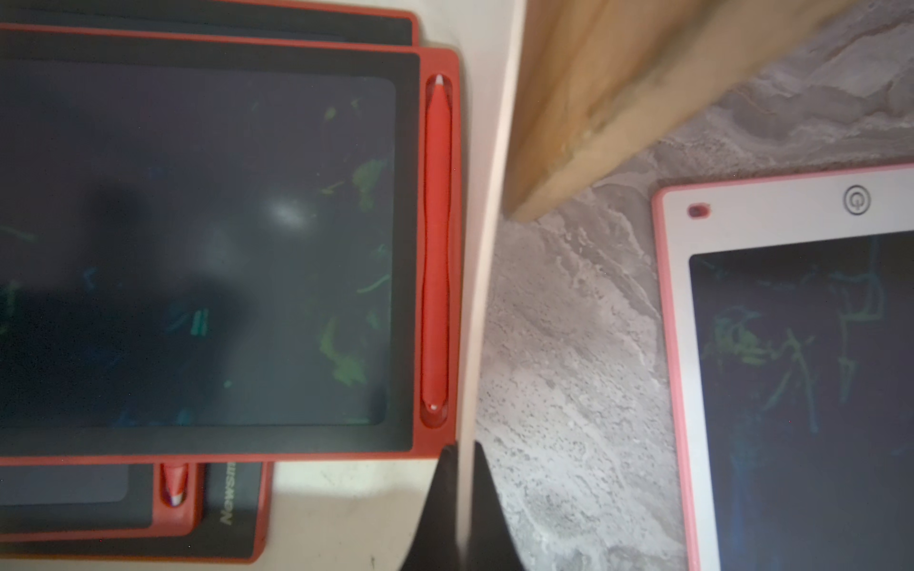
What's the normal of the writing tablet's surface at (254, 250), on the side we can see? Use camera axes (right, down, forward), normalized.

(0.14, -0.02, -0.99)

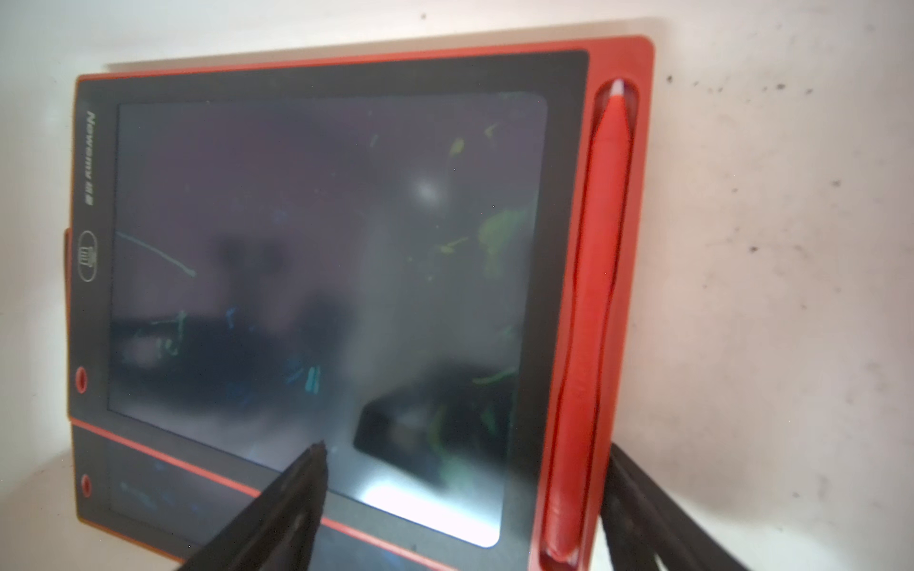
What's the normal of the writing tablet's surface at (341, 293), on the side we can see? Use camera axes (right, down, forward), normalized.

(-0.27, 0.06, -0.96)

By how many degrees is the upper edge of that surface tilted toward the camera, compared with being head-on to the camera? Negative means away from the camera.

5

